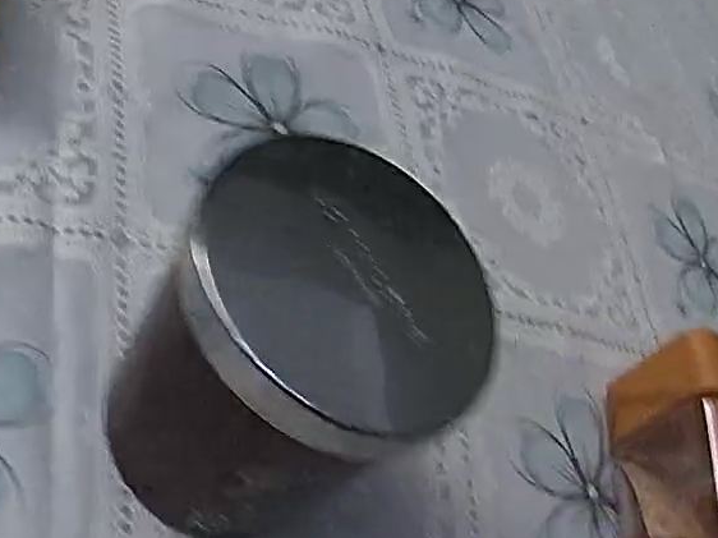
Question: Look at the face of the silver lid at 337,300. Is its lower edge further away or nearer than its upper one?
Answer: Nearer.

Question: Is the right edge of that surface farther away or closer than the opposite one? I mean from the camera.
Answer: Farther away.

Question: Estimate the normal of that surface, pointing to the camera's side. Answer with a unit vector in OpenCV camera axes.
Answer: x=0.48, y=-0.51, z=-0.72

